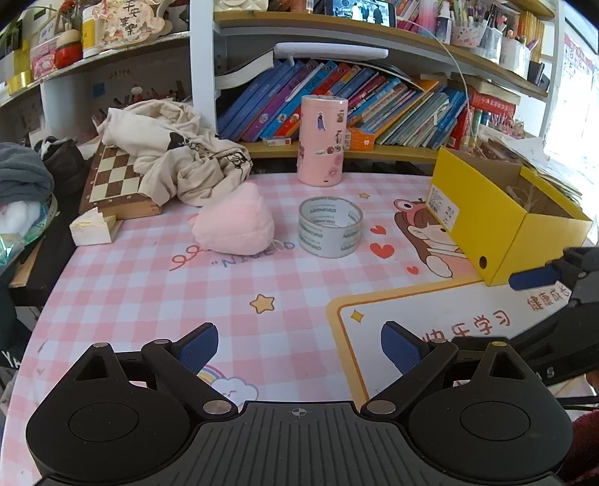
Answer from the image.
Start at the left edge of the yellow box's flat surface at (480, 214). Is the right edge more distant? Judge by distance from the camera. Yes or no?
No.

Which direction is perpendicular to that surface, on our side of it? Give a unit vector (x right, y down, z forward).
x=-0.99, y=0.03, z=-0.11

